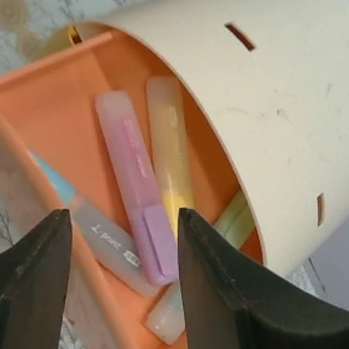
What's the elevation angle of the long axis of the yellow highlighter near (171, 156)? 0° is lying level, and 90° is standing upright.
6°
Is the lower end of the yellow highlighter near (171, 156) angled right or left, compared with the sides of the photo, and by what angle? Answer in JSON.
{"direction": "right", "degrees": 7}
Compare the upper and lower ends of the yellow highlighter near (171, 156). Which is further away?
upper
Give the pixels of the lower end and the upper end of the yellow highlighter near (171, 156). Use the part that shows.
(180, 236) and (161, 75)
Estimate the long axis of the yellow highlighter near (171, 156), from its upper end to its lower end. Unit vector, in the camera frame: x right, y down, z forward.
x=0.12, y=0.98, z=-0.15
